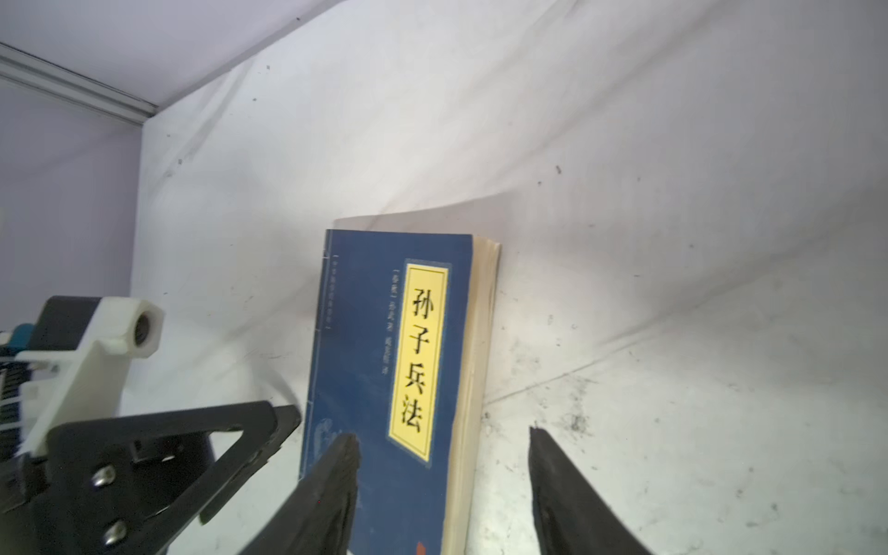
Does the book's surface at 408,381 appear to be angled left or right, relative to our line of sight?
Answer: Left
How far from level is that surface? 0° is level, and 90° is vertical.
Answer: 7 deg
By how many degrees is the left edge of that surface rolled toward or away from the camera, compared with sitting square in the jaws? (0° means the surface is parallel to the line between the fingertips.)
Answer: Away by 39 deg
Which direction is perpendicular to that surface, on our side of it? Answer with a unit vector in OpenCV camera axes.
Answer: (-0.61, -0.06, -0.79)
